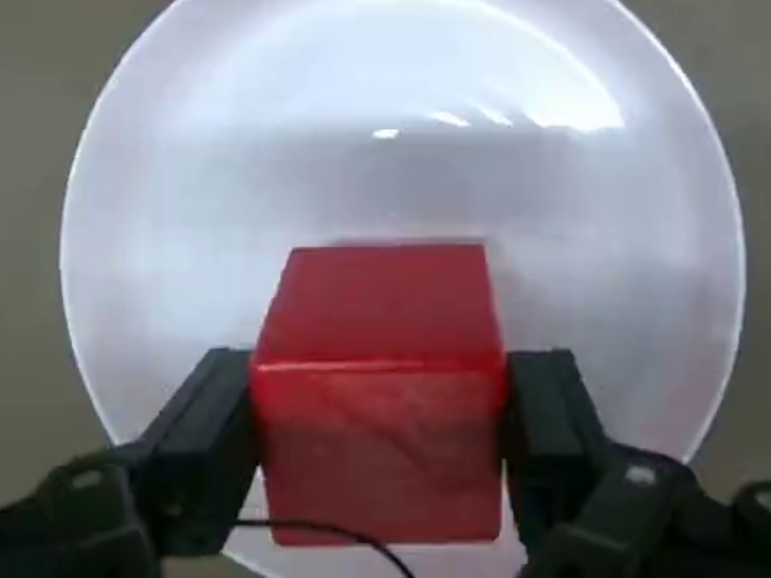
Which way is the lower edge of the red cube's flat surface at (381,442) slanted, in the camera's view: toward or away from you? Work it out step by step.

Normal (right, down, forward): [-0.06, 0.44, -0.90]
Result: Away from me.

